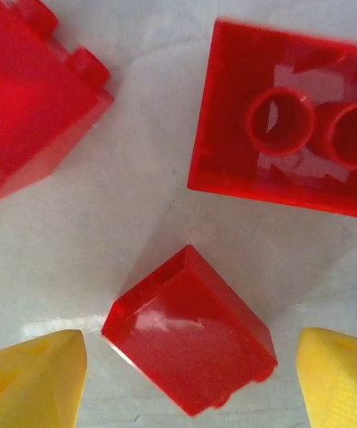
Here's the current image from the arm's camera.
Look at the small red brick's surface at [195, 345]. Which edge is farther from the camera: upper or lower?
The lower edge.
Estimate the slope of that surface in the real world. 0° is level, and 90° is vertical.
1 degree.
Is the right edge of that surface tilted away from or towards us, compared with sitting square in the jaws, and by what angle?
Towards us by 2 degrees.
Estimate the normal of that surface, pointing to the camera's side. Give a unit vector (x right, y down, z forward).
(-0.06, 0.30, -0.95)
